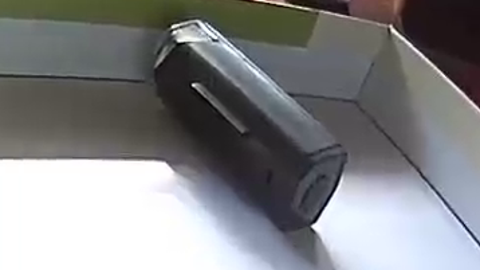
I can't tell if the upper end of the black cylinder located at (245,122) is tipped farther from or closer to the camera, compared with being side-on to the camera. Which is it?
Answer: farther
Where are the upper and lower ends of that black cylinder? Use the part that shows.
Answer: (158,38) and (328,211)
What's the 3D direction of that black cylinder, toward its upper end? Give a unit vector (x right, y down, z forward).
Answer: [-0.60, -0.62, 0.51]
